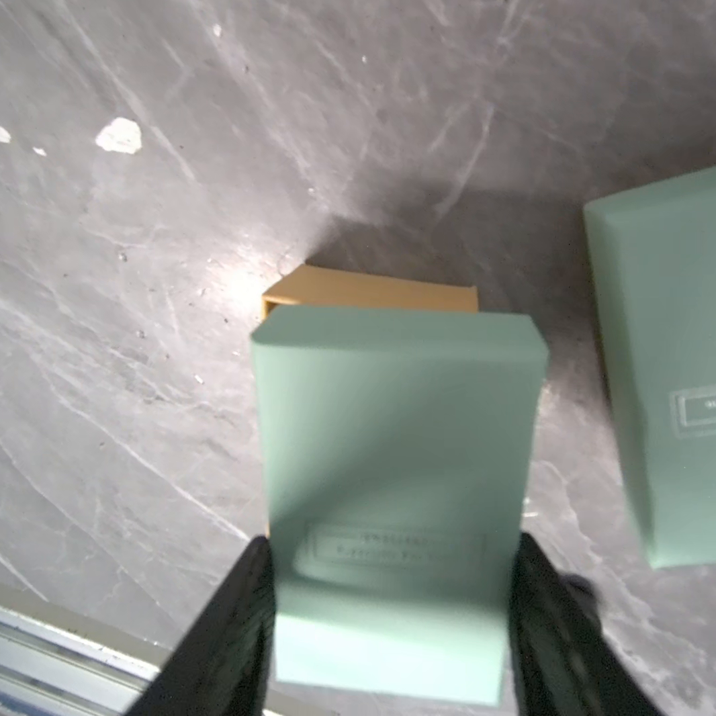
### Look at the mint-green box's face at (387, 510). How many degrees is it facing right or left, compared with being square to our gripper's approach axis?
3° left

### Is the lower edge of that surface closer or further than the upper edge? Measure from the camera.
further

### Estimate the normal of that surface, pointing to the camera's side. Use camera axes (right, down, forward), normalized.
(-0.10, 0.38, -0.92)

